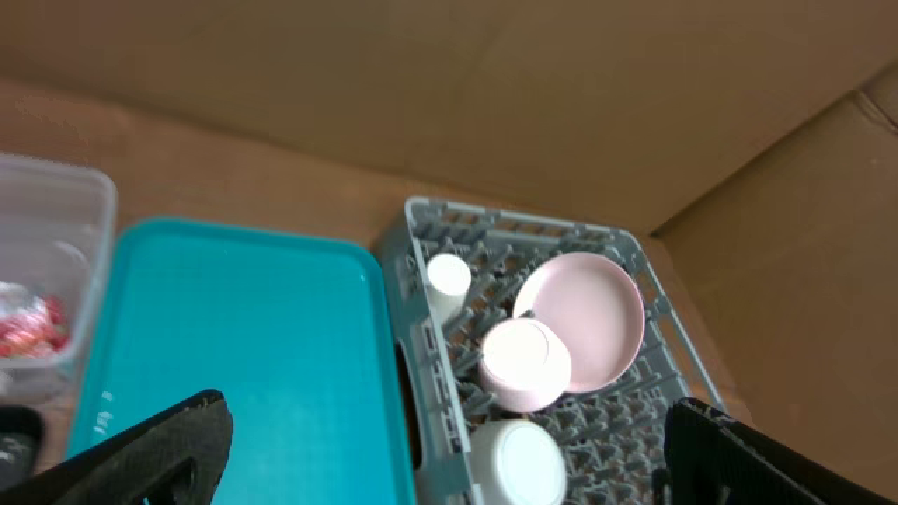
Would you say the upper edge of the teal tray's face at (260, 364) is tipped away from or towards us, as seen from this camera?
away
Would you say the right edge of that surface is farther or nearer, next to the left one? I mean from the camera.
farther
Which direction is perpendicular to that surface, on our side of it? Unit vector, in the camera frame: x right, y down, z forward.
[0.49, -0.55, -0.68]
